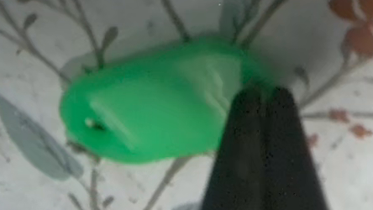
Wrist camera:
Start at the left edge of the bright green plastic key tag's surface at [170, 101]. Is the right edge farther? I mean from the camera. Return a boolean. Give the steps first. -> Normal (right, down, forward): x=-0.28, y=0.78, z=-0.56
Result: False
